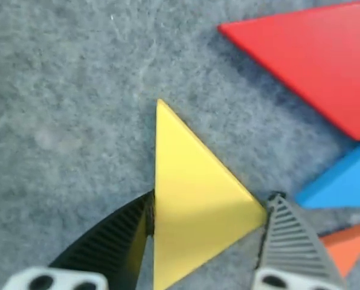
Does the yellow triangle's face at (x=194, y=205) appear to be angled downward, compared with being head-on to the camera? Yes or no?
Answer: yes
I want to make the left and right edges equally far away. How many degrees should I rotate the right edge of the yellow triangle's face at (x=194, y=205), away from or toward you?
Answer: turn it away from me by 2 deg
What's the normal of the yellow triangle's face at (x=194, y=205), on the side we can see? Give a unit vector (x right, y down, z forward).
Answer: [-0.08, 0.34, -0.94]
